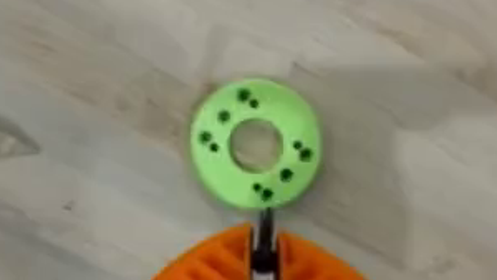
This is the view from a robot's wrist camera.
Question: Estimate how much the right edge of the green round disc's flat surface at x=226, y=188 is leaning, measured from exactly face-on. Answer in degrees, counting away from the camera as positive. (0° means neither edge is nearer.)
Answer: -4

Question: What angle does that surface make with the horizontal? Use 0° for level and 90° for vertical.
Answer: 1°

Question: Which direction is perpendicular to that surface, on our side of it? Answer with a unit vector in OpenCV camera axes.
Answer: x=-0.03, y=0.07, z=-1.00

